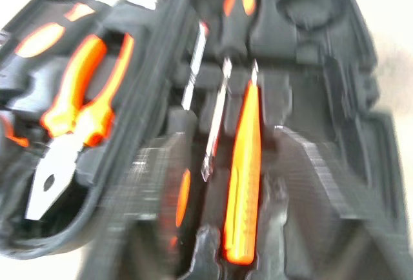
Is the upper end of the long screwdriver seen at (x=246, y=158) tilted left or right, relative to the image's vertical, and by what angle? right by 5°
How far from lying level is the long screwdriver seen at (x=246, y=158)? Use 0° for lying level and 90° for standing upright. 1°
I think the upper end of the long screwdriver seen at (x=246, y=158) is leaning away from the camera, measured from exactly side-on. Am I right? yes
